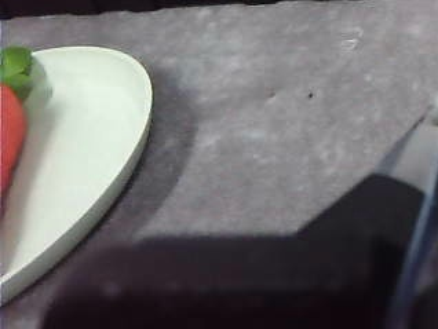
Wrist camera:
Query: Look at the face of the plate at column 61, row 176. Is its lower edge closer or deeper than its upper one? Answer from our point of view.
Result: closer
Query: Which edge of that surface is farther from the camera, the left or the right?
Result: the left edge
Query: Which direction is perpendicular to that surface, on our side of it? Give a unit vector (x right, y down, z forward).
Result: [-0.46, -0.65, -0.61]
